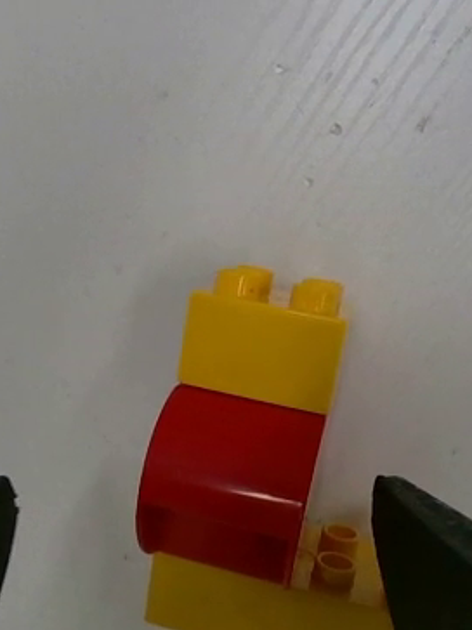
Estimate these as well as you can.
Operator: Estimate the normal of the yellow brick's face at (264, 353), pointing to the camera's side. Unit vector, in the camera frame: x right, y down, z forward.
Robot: x=-0.14, y=-0.08, z=-0.99
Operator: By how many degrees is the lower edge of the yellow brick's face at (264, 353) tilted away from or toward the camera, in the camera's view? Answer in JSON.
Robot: {"direction": "toward", "degrees": 2}
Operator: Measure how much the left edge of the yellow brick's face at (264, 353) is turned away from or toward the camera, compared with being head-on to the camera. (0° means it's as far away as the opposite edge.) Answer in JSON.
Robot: {"direction": "away", "degrees": 5}
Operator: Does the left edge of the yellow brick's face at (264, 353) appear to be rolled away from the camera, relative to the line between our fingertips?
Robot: Yes
